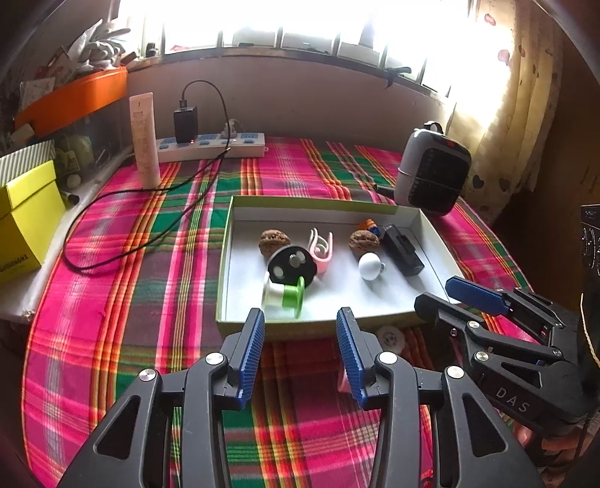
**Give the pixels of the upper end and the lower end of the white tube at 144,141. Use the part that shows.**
140,94 and 152,188

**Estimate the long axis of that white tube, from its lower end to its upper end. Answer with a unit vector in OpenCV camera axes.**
[0.11, -0.77, -0.63]

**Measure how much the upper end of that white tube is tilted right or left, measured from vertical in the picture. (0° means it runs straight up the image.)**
Left by 7 degrees.

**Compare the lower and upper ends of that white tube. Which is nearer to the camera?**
Upper.

